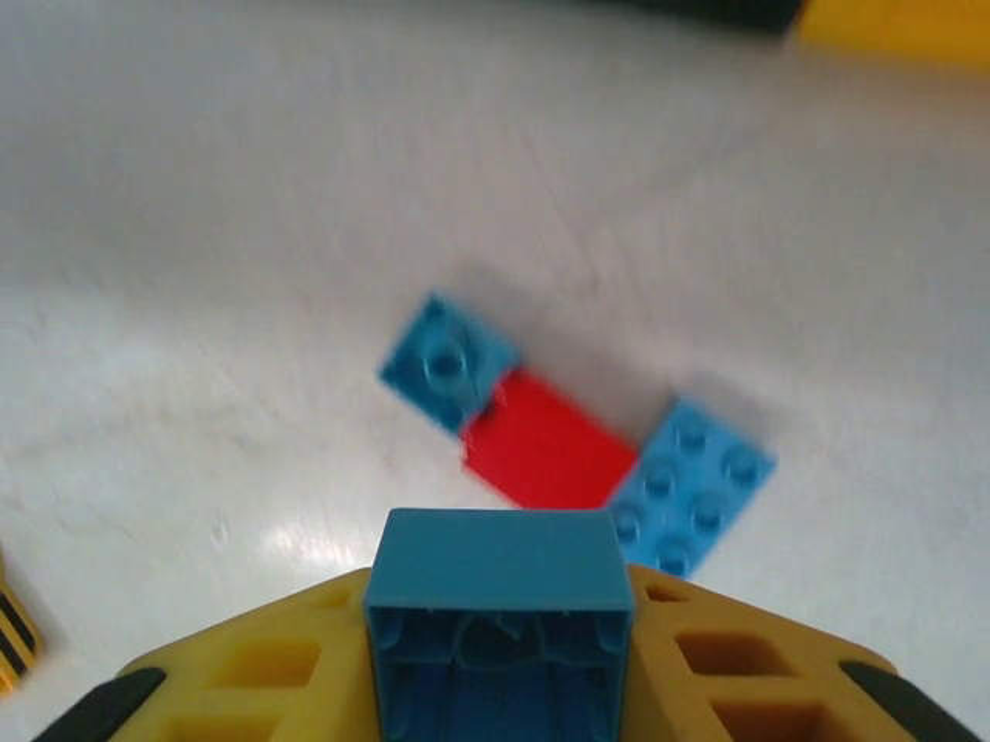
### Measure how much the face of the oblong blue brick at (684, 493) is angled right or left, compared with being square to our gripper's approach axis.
left by 11°

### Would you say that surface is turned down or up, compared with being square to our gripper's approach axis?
up

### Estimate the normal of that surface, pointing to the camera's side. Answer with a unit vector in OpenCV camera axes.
(-0.17, 0.07, -0.98)

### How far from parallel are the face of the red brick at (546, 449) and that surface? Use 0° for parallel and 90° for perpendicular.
1°

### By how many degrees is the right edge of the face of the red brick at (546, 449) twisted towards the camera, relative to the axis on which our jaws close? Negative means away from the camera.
11

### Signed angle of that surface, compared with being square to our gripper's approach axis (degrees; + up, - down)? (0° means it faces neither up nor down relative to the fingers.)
23

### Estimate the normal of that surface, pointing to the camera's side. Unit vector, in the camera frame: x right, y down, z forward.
(-0.18, 0.05, -0.98)

